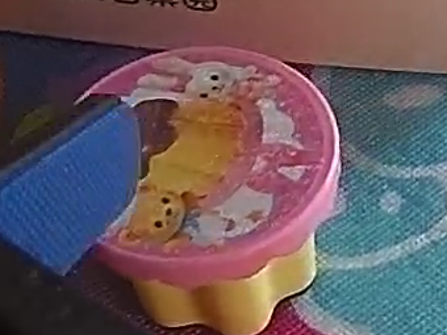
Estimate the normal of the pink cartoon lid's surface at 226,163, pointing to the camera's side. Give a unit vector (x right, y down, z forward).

[-0.13, -0.63, -0.76]

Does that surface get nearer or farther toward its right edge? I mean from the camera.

nearer

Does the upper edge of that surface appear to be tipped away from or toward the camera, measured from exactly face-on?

away

